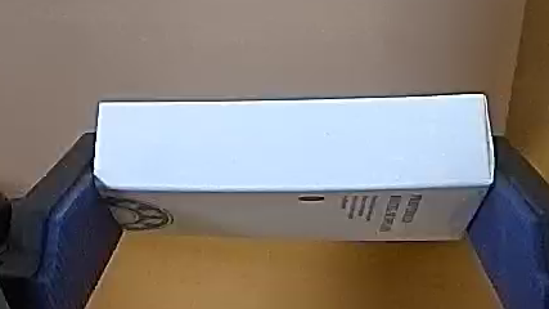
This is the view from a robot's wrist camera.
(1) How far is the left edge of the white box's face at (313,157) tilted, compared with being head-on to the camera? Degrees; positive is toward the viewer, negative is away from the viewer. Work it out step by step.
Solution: Normal (right, down, forward): [-0.08, -0.51, -0.86]
Result: -3
